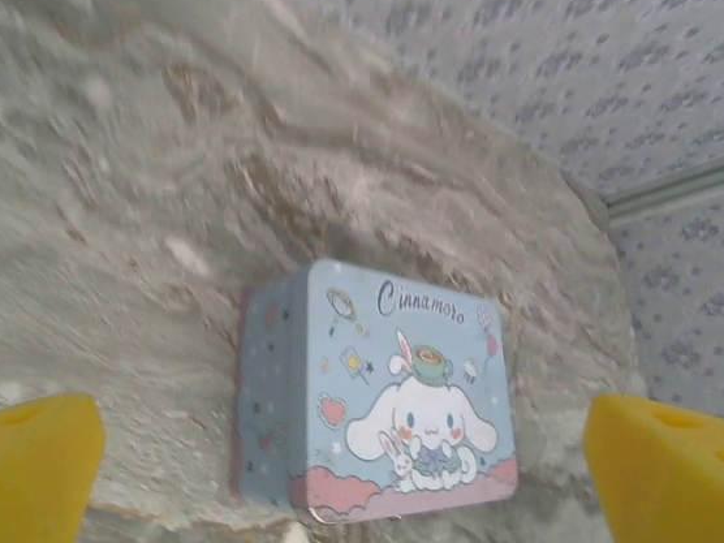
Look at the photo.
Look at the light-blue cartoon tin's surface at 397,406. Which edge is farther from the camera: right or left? The right edge.
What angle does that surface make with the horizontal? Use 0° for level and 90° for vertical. 0 deg.
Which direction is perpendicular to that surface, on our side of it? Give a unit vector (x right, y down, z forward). (0.68, -0.23, -0.70)
